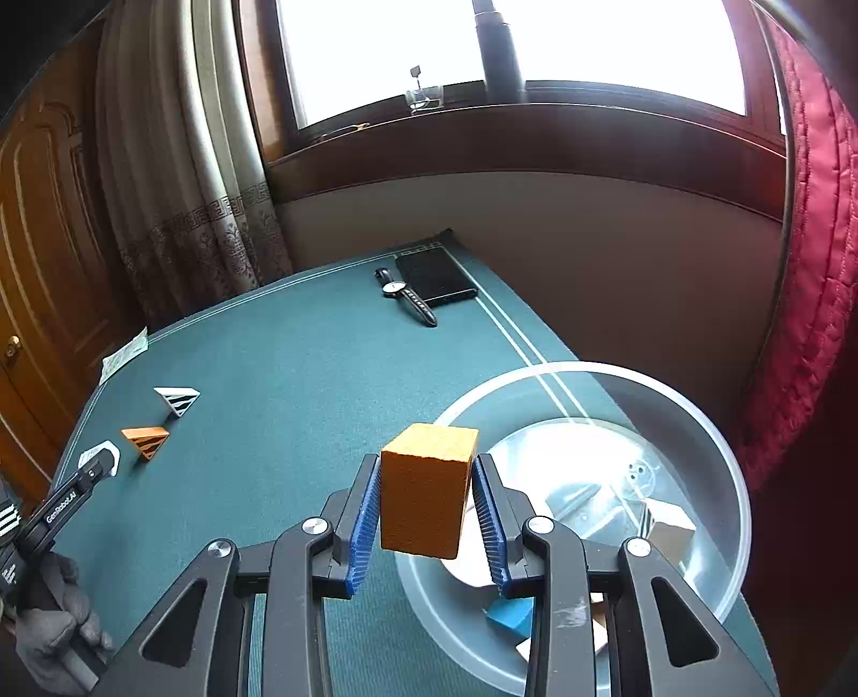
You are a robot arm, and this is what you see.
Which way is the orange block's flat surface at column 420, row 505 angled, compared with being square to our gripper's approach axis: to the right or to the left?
To the left
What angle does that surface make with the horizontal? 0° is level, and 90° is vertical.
47°
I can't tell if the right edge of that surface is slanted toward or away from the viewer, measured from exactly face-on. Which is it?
Toward the viewer
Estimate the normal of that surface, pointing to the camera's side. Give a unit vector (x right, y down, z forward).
[-0.18, -0.08, -0.98]
